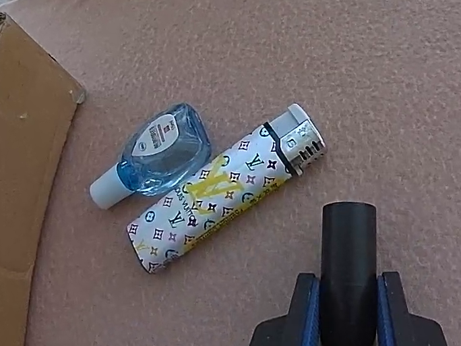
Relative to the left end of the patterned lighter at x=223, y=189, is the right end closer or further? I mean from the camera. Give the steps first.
Ends: right x=314, y=124; left x=136, y=257
Axis, left to right (right, down, forward): (0.80, -0.58, -0.11)
Result: Closer.
